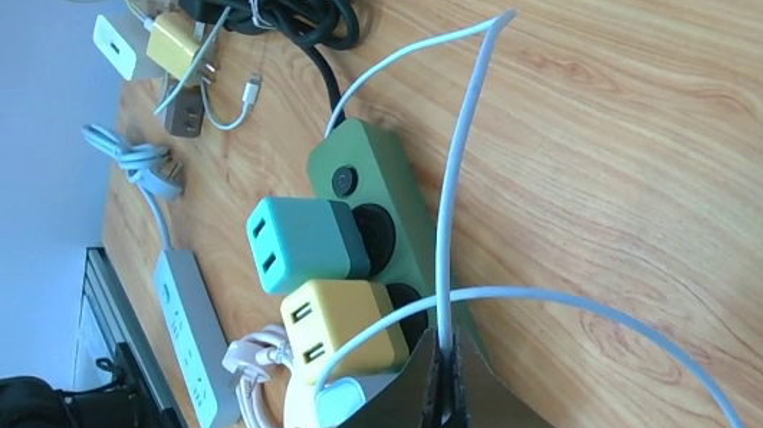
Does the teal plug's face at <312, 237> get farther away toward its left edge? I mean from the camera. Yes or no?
No.
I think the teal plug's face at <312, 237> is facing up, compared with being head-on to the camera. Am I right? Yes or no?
Yes.
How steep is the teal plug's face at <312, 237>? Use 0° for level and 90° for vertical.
85 degrees.
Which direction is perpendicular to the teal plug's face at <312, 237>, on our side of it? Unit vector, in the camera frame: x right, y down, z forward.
(0.45, -0.58, -0.68)
